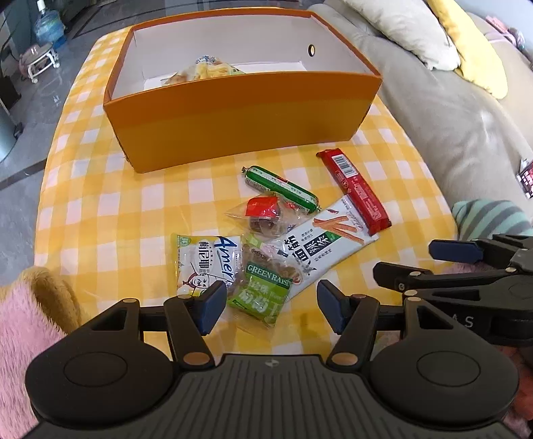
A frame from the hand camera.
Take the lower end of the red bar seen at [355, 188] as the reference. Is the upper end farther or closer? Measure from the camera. farther
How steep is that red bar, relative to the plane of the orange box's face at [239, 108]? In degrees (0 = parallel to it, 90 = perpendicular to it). 80°
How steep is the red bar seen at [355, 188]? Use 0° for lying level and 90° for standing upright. 3°
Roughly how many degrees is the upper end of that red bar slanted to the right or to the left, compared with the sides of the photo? 35° left
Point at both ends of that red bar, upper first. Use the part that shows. [325, 146] and [383, 231]
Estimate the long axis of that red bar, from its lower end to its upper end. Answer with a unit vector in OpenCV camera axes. [-0.44, -0.82, 0.37]
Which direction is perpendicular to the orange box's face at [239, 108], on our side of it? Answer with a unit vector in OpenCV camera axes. [0.27, 0.88, -0.39]
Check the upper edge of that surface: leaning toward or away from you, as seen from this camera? toward
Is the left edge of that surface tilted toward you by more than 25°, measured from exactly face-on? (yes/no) no
